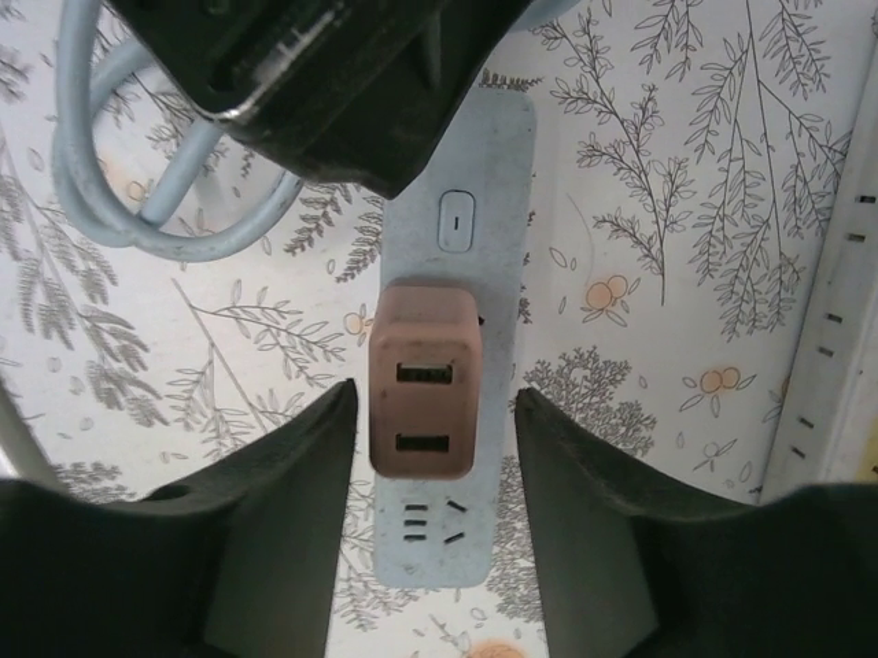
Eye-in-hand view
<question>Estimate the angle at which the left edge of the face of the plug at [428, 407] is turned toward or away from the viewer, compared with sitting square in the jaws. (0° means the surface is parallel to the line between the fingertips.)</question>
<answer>3° toward.</answer>
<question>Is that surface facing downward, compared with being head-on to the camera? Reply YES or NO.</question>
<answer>YES</answer>
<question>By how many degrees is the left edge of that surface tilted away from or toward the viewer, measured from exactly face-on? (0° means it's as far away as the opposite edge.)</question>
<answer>2° toward.</answer>
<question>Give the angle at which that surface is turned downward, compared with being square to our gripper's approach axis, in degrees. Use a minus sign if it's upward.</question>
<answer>-37</answer>
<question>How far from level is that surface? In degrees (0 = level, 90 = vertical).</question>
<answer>4°.</answer>
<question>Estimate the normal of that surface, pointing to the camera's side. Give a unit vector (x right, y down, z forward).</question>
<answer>(0.04, 0.23, -0.97)</answer>
